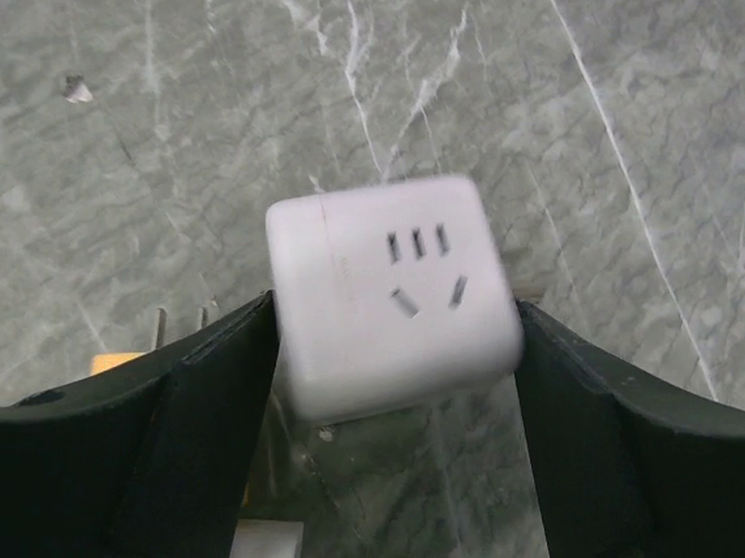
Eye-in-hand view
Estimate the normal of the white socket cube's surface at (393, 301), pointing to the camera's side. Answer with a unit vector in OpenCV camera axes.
x=0.04, y=-0.30, z=-0.95

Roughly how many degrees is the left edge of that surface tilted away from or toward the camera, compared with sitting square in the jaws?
toward by 7 degrees

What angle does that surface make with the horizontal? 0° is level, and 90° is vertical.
1 degree

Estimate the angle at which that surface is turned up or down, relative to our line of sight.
up by 15 degrees

